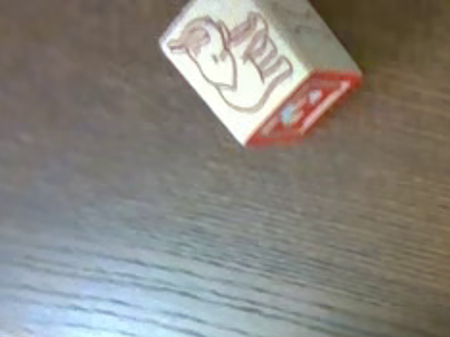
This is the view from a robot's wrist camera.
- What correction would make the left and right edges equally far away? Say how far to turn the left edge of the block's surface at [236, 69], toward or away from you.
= Turn it 32 deg toward me.
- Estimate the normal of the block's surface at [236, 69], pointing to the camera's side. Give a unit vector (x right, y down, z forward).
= (-0.55, 0.15, -0.82)
